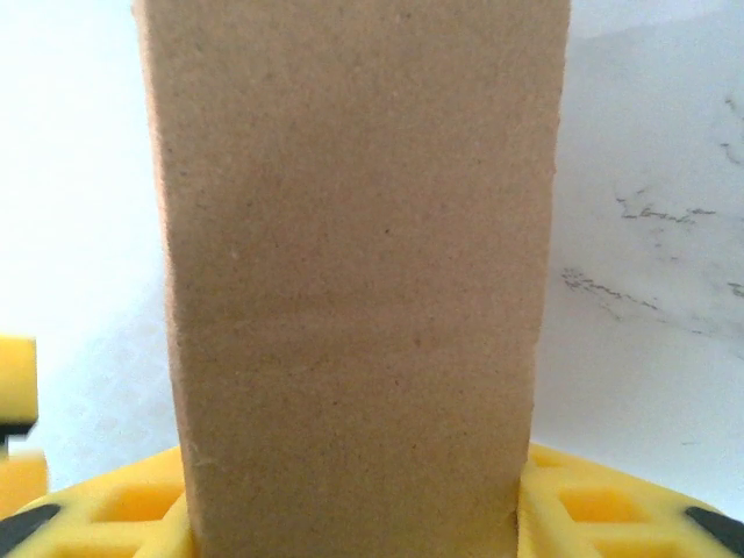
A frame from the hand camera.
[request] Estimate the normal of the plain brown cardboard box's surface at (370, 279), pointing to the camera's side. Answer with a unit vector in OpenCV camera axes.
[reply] (0.18, 0.21, -0.96)
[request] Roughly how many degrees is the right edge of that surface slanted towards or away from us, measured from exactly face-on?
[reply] 10° away from us
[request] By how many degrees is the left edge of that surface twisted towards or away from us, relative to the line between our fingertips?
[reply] 11° towards us
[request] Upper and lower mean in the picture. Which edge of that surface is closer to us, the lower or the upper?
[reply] the upper edge
